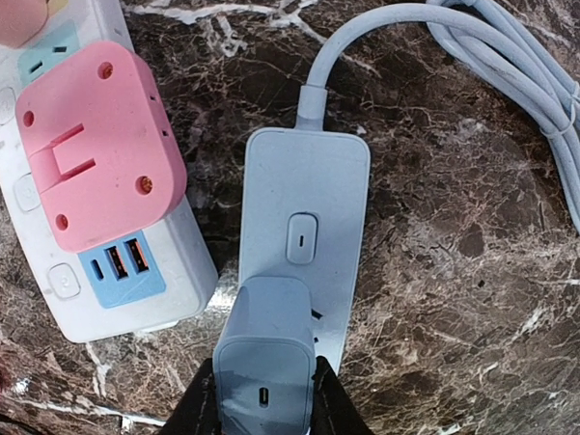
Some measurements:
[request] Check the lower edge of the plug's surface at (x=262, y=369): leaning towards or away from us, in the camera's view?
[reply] away from us
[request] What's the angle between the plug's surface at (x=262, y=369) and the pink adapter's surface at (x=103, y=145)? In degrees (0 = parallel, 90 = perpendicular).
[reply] 3 degrees
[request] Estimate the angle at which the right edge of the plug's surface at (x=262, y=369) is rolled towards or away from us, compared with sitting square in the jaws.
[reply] towards us by 5 degrees
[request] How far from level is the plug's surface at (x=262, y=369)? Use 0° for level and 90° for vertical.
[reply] 3 degrees
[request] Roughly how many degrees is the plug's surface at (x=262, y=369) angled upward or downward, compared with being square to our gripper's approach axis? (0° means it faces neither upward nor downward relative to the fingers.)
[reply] upward by 19 degrees
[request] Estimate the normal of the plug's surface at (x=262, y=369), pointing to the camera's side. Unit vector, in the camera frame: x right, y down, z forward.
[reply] x=-0.01, y=0.16, z=-0.99
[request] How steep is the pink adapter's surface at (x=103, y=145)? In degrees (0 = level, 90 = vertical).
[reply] 1 degree
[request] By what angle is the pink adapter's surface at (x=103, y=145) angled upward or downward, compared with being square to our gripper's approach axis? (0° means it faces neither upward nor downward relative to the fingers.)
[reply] upward by 17 degrees
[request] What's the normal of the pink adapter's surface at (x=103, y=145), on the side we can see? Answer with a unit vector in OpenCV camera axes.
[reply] x=0.03, y=0.20, z=-0.98
